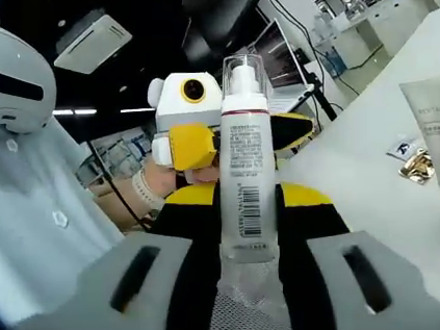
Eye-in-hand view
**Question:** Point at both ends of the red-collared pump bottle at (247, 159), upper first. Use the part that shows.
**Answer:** (244, 54) and (250, 263)

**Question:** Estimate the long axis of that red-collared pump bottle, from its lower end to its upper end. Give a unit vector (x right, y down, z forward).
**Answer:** [0.01, -0.99, 0.11]

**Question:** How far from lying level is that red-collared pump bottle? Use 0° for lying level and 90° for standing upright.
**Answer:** 46 degrees

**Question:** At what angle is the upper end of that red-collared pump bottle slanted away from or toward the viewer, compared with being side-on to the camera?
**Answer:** 10 degrees away

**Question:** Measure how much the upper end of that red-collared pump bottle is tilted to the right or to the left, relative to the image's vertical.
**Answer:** 2 degrees left

